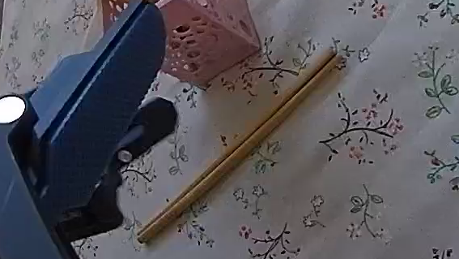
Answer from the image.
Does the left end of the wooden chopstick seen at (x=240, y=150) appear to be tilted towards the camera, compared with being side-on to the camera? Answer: no
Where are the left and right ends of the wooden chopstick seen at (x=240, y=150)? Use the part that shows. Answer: (x=139, y=240) and (x=338, y=53)
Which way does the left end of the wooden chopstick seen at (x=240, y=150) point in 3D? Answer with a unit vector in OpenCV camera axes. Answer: (-0.64, 0.65, 0.42)
